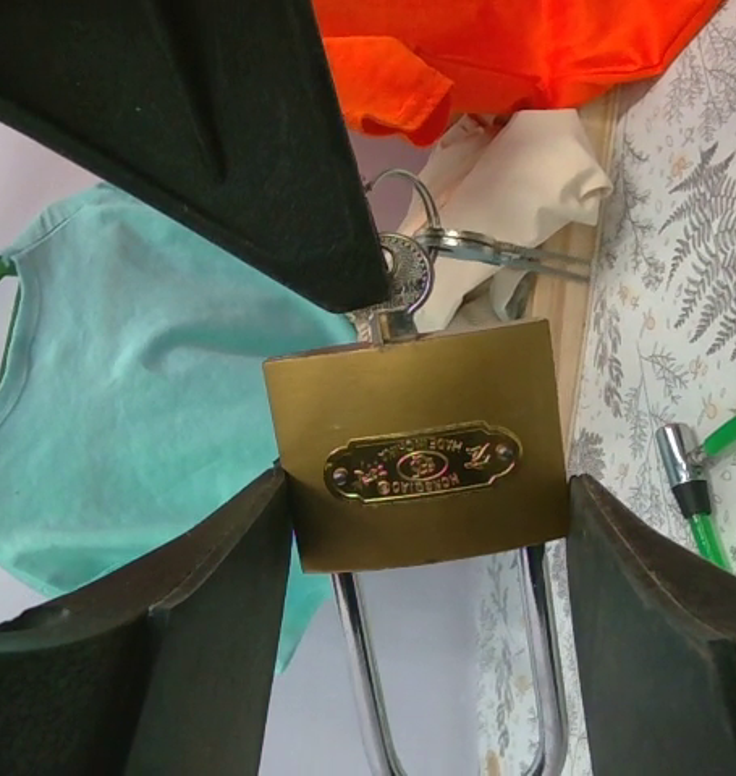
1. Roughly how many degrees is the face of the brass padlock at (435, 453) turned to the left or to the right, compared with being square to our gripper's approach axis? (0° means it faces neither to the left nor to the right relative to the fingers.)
To the right by 2 deg
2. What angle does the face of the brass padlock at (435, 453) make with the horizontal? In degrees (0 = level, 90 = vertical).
71 deg
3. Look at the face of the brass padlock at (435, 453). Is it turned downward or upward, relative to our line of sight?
Downward
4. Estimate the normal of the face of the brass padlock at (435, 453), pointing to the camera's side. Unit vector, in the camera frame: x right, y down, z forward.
(-0.08, 0.16, -0.98)
